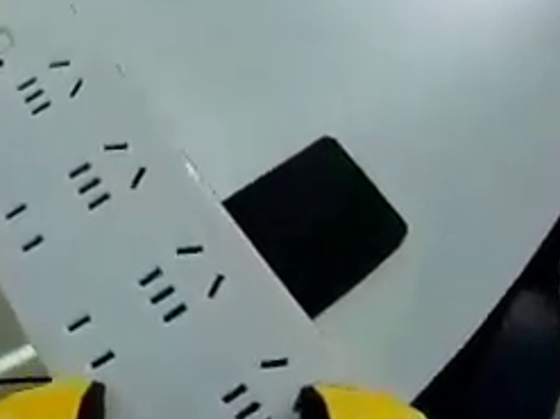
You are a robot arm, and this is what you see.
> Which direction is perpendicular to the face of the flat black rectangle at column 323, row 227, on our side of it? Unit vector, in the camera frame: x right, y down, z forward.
(0.24, -0.39, -0.89)
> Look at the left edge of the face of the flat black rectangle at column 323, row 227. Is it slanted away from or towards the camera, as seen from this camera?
towards the camera
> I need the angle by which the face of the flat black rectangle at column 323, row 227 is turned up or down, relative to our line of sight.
up by 22°
